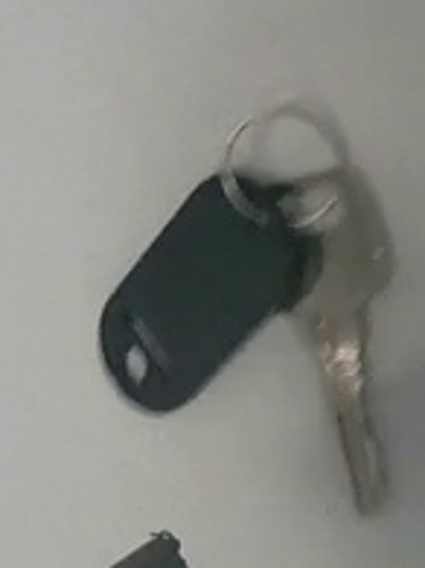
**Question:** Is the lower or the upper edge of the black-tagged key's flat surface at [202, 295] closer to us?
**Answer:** the upper edge

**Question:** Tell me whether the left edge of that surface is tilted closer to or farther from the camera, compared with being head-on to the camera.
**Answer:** farther from the camera

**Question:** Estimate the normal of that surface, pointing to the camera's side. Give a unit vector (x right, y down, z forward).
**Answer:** [-0.62, 0.23, -0.75]

